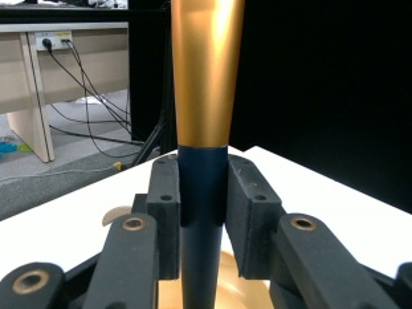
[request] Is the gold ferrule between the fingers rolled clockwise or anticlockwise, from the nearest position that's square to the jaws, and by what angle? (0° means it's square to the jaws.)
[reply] clockwise by 1 degree
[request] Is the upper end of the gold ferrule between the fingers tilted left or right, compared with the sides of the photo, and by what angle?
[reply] right by 3 degrees
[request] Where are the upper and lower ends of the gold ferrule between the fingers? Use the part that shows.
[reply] (209, 0) and (201, 147)
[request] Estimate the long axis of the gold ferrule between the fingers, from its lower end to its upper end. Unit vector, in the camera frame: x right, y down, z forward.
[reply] (0.05, -0.94, -0.32)
